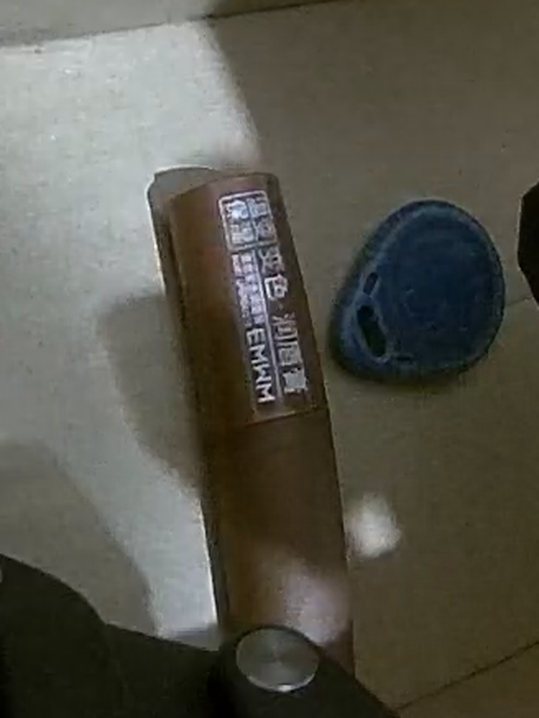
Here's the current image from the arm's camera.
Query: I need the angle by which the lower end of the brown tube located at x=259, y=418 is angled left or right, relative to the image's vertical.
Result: Right by 8 deg
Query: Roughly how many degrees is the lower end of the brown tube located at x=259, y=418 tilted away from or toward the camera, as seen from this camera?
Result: Away by 4 deg
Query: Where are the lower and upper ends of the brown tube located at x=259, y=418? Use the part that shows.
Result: x=287, y=678 and x=210, y=159
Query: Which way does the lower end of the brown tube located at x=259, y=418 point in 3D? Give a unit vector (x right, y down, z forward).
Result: (0.19, 0.98, 0.01)
